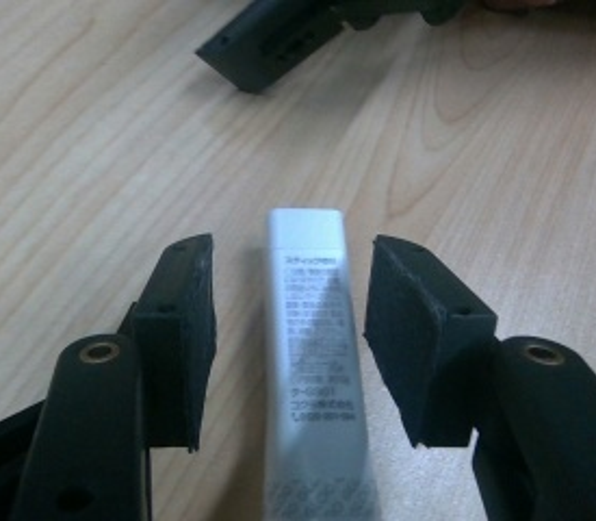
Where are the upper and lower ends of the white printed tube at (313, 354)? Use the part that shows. (303, 207) and (324, 520)
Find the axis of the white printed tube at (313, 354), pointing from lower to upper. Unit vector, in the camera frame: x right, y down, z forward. [-0.05, -0.89, 0.45]
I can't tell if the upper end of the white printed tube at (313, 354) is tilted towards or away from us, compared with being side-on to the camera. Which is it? Away.
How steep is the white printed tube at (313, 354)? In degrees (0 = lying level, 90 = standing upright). 1°.
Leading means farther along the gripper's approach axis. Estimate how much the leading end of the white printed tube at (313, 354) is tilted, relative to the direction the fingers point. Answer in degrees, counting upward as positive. 45
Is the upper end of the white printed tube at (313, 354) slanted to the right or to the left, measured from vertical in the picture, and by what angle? Left by 4°.
